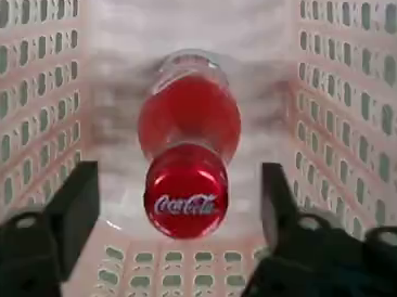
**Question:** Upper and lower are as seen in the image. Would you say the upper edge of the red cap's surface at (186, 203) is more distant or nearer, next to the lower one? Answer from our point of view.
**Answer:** nearer

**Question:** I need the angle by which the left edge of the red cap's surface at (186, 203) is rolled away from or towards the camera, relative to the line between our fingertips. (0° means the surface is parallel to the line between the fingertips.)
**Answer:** 1° towards the camera

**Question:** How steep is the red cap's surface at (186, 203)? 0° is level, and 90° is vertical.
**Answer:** 2°

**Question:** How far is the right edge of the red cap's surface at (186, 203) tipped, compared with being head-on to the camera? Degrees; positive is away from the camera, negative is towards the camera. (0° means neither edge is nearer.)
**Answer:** -3

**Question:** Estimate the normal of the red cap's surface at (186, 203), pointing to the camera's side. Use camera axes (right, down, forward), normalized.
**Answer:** x=-0.01, y=0.34, z=-0.94

